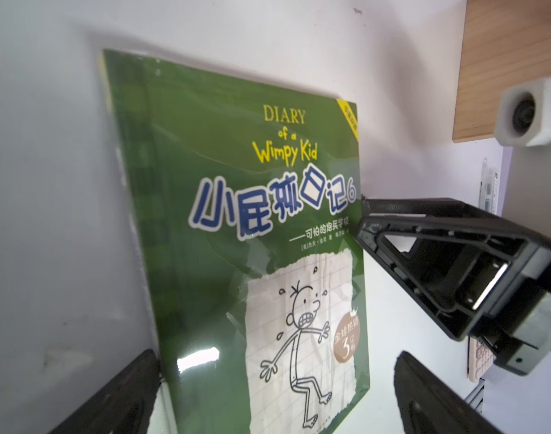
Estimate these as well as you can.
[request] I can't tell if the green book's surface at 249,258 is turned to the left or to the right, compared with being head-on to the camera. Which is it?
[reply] right
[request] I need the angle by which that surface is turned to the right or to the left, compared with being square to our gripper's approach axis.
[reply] 41 degrees right
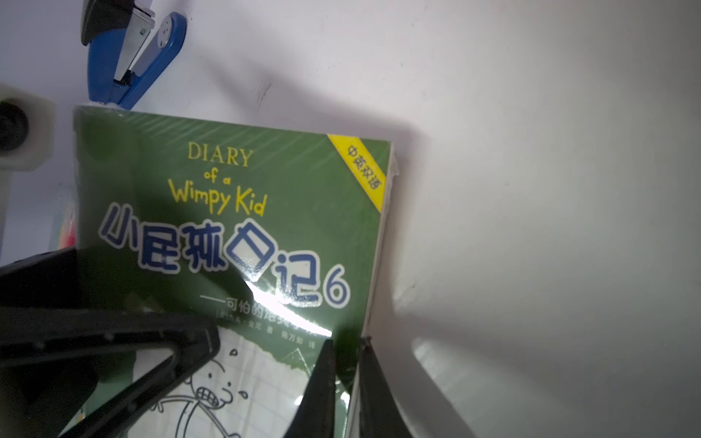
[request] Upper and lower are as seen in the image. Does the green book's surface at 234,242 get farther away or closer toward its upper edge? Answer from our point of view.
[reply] closer
